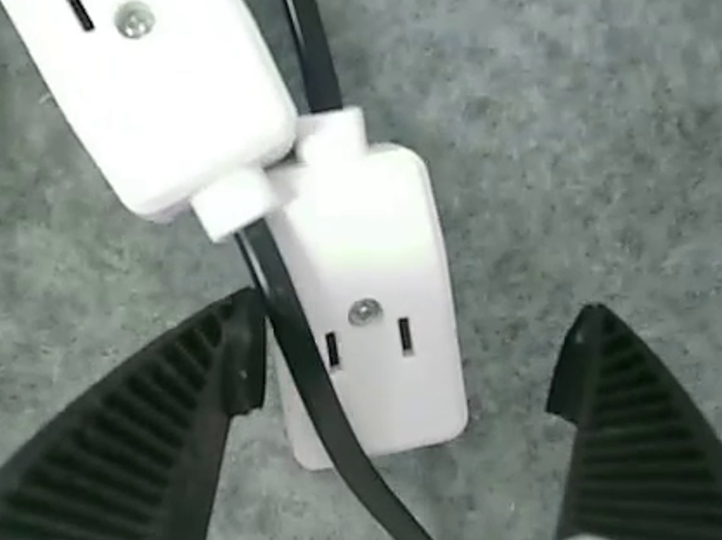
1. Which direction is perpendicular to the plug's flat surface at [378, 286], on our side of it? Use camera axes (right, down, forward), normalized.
[0.08, 0.29, -0.95]
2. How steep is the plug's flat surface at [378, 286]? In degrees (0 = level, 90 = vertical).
4°
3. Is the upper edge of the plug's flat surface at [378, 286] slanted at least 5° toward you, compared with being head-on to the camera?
yes
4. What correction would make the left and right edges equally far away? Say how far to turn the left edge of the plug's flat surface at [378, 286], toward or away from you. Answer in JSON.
{"turn": "away", "degrees": 6}
